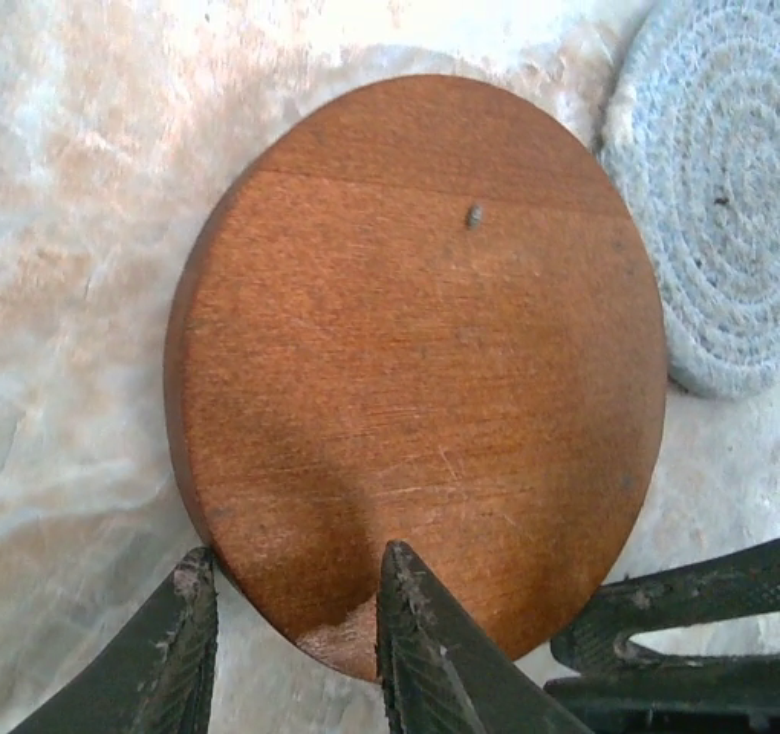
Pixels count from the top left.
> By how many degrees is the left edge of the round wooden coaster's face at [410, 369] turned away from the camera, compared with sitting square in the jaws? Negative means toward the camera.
-26
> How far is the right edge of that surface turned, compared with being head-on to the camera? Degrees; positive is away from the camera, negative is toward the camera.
37
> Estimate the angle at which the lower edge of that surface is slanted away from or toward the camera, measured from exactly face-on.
away by 1°
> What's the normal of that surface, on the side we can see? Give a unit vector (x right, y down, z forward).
[0.58, 0.01, -0.82]
